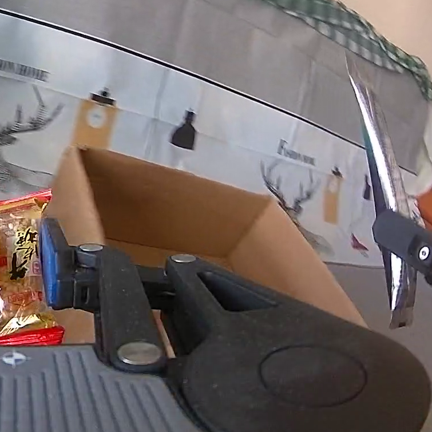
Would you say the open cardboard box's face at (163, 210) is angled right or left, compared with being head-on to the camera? Right
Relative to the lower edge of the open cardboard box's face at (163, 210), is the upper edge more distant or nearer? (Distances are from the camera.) Nearer
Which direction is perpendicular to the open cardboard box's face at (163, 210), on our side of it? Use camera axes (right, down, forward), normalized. (0.42, 0.64, -0.64)
